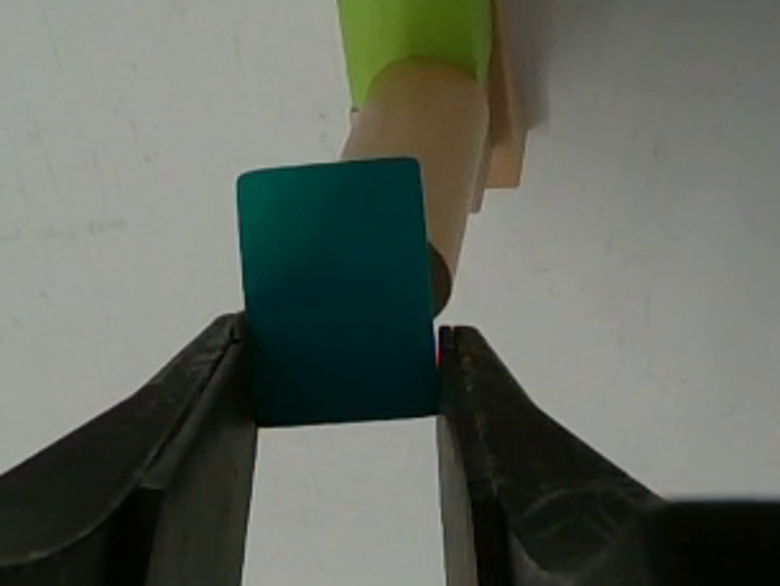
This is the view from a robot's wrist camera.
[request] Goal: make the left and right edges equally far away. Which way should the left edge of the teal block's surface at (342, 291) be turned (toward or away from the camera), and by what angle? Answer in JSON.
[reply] {"turn": "toward", "degrees": 4}
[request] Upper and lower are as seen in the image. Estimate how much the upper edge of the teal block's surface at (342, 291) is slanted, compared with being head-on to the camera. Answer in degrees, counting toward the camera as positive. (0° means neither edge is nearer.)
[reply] 3
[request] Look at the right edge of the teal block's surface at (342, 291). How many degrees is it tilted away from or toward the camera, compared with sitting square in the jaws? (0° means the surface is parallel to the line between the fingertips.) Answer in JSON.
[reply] {"direction": "toward", "degrees": 1}
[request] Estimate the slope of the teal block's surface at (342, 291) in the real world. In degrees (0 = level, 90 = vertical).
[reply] 40°.
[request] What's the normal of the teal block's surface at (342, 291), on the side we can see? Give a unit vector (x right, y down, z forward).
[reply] (-0.03, 0.06, -1.00)
